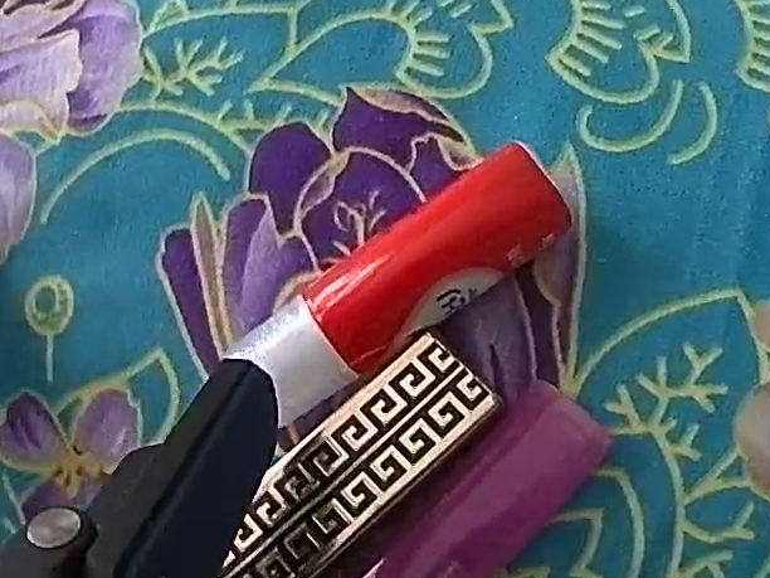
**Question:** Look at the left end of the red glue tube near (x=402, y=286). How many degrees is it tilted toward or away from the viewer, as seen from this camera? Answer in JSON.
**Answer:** {"direction": "away", "degrees": 3}

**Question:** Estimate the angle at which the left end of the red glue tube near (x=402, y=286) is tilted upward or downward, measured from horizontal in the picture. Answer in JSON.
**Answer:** {"direction": "down", "degrees": 35}

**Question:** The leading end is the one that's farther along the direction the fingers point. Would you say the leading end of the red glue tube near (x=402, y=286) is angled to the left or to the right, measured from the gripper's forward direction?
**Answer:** Right

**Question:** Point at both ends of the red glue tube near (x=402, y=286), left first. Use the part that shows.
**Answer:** (x=252, y=389) and (x=552, y=180)

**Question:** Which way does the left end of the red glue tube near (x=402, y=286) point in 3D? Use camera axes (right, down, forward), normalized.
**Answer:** [-0.82, 0.57, 0.08]

